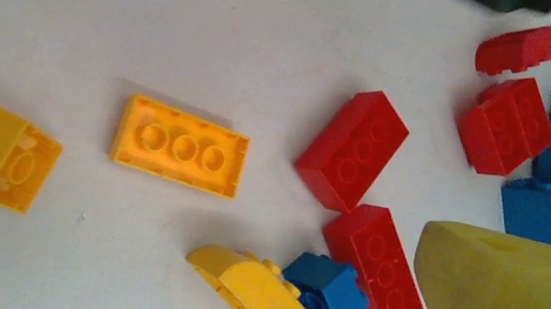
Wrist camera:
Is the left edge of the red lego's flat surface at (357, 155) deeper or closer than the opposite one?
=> closer
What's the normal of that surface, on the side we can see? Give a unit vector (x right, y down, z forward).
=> [0.58, 0.02, -0.82]
